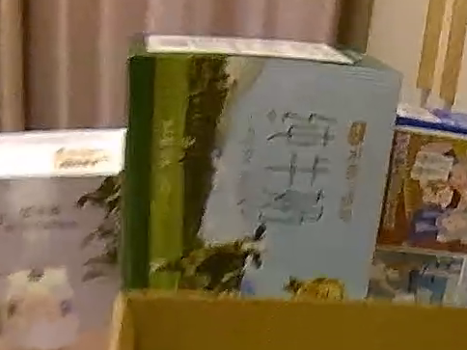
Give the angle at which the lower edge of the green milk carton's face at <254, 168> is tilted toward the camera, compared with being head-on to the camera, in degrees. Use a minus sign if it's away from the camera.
-18
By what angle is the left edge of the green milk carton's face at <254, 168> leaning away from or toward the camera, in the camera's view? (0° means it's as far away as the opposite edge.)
toward the camera by 10 deg
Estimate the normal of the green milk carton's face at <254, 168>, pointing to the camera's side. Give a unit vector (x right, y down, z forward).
[0.14, 0.31, -0.94]
